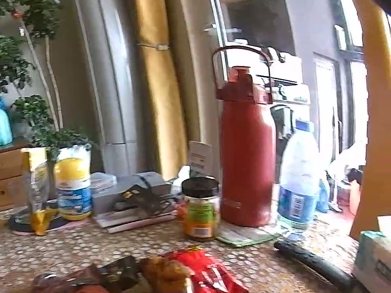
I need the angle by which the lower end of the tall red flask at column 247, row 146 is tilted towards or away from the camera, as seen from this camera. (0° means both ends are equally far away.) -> 6 degrees away.
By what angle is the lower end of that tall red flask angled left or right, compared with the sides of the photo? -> 3 degrees right.
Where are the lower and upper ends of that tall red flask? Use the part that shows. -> column 247, row 226 and column 238, row 66
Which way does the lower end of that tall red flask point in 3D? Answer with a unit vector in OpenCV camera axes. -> [0.04, 0.99, 0.10]
